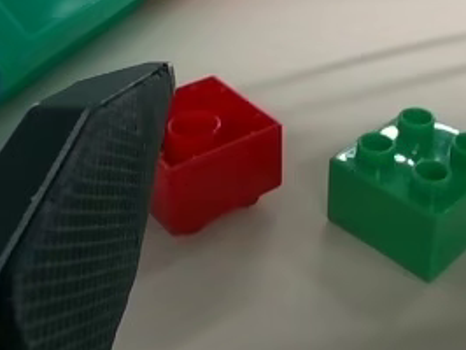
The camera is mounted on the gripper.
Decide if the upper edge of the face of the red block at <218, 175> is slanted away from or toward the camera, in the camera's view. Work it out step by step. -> Normal (right, down, forward): x=0.49, y=0.49, z=-0.72
Result: toward
